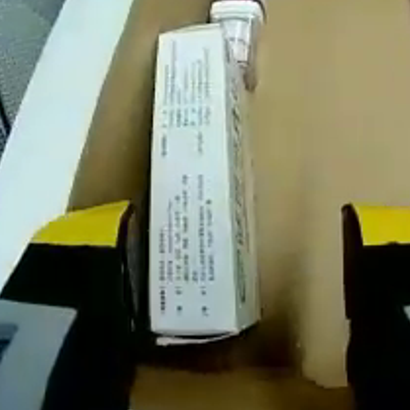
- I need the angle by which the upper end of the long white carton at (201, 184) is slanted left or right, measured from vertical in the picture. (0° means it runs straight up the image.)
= 3° left
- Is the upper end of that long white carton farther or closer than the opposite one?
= farther
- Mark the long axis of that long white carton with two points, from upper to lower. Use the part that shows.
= (194, 24) and (213, 342)
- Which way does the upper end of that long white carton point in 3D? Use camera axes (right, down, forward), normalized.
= [-0.05, -0.98, 0.19]
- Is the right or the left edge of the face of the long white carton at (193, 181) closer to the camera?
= the right edge
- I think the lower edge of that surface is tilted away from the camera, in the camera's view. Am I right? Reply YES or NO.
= NO
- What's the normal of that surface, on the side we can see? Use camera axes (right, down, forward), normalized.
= [-0.16, -0.22, -0.96]
